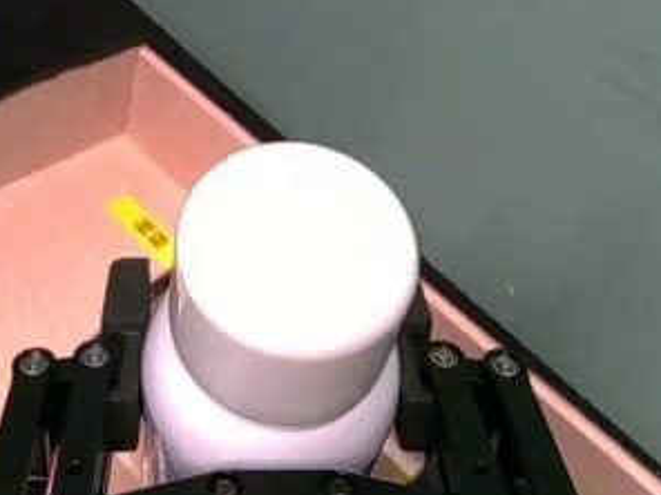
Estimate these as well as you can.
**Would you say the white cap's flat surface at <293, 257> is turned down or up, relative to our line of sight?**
up

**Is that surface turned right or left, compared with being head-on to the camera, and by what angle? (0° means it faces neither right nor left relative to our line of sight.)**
right by 7 degrees

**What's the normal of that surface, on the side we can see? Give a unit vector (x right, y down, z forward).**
[0.12, -0.58, -0.81]

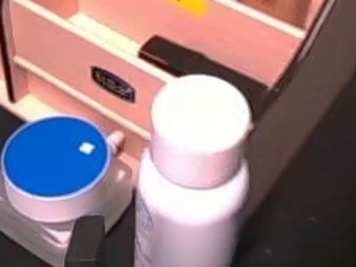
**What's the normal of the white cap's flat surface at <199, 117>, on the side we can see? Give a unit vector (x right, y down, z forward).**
[0.03, -0.54, -0.84]

